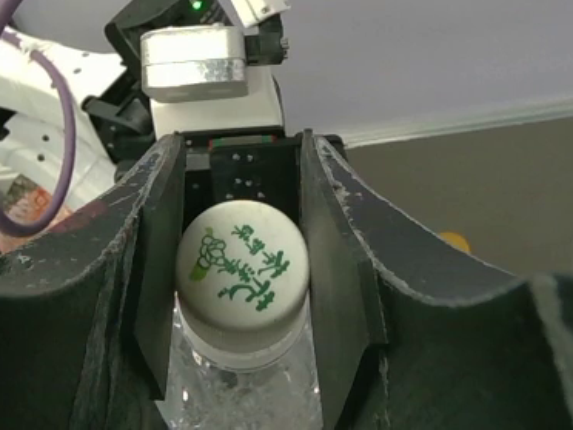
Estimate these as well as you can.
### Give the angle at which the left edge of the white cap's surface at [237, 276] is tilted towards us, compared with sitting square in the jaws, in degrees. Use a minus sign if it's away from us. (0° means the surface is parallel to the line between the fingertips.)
-4

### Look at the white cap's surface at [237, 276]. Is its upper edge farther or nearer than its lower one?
Farther.

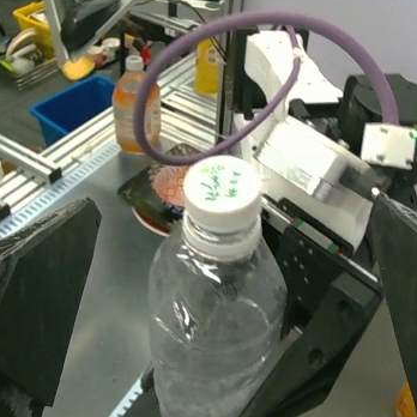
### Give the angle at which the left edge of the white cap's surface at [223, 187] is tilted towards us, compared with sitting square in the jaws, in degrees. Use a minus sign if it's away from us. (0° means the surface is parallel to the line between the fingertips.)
-3

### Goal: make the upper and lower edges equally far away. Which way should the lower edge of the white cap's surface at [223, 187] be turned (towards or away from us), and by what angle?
Turn it away from us by 39 degrees.

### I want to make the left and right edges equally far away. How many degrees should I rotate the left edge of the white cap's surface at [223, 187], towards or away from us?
Turn it towards us by 5 degrees.

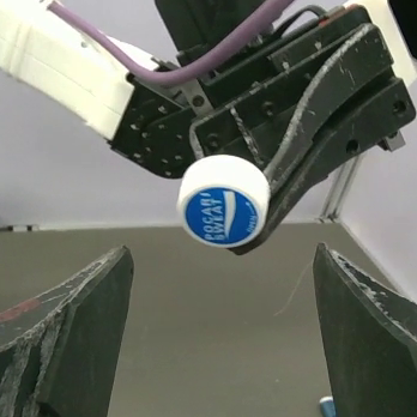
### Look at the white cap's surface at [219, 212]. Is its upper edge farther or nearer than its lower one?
Nearer.

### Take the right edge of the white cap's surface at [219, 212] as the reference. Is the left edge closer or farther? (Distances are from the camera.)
Farther.

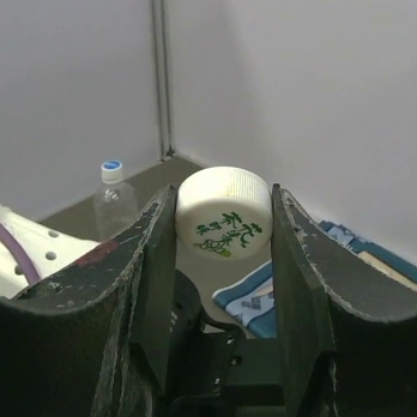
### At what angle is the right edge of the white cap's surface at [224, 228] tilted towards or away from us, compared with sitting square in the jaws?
0 degrees.

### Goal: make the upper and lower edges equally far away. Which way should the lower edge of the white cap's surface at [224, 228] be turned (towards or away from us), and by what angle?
Turn it towards us by 48 degrees.

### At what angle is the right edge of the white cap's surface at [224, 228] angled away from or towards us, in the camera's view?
Towards by 2 degrees.

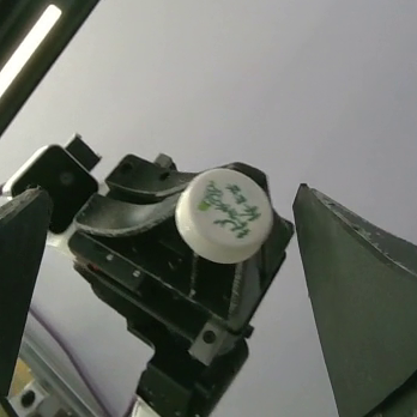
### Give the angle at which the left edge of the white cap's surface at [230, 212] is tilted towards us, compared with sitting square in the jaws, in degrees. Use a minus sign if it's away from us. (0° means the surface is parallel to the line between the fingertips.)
3

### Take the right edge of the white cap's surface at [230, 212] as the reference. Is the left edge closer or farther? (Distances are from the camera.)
Closer.

